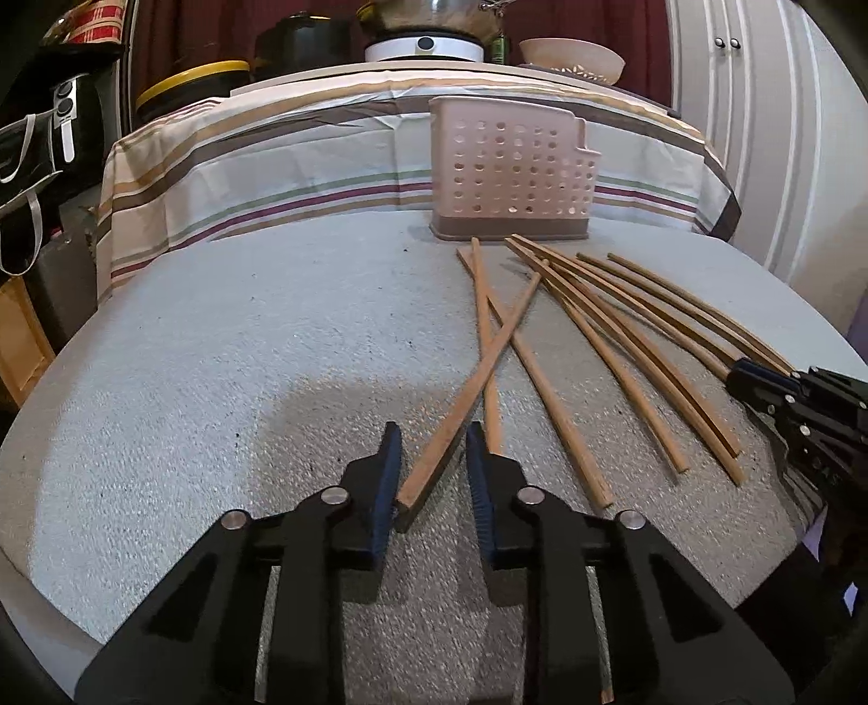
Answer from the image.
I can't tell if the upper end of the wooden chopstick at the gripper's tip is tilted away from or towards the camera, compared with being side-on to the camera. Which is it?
away
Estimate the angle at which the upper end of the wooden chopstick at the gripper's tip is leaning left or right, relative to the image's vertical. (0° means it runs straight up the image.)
right by 30°
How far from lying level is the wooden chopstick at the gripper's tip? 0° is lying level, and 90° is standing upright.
1°
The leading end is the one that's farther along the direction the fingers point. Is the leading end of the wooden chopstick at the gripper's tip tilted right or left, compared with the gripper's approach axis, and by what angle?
right by 29°
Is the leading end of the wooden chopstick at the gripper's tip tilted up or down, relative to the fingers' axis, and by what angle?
up by 23°
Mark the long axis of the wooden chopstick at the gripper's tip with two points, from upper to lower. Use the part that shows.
<537, 273> and <391, 525>
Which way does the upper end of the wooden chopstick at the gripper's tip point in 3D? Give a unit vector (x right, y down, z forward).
x=0.44, y=-0.55, z=0.71
